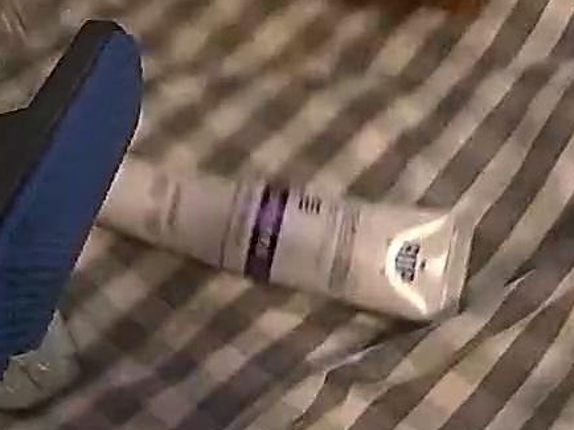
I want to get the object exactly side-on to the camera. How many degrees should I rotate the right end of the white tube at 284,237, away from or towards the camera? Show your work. Ends: right 466,271; left 106,189
Axis, left to right (right, down, forward): x=0.97, y=0.22, z=-0.04
Result: turn it 2° away from the camera
